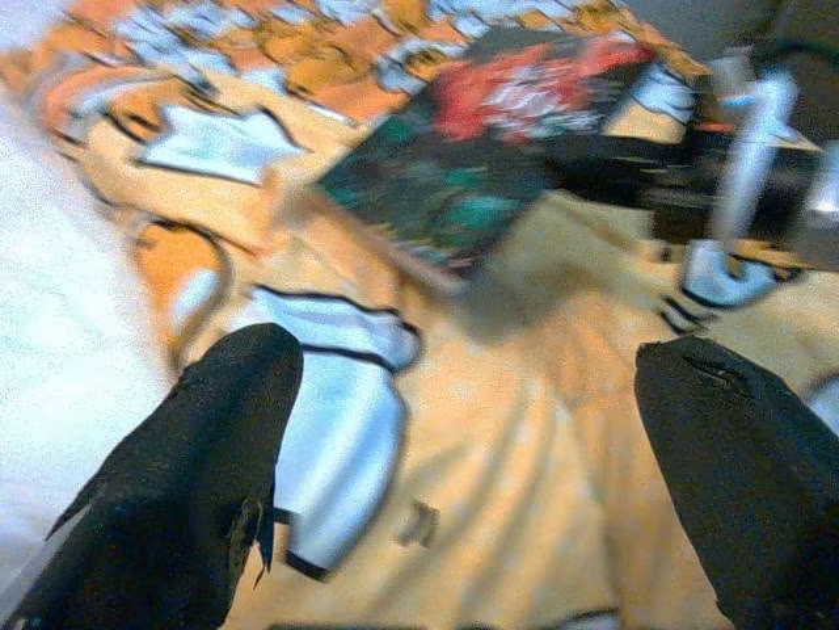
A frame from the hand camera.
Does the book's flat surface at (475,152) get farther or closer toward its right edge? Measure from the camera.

closer

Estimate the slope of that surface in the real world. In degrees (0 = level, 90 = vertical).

19°

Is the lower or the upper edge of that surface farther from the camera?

the upper edge

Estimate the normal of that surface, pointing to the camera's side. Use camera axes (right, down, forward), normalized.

[-0.28, -0.52, -0.81]

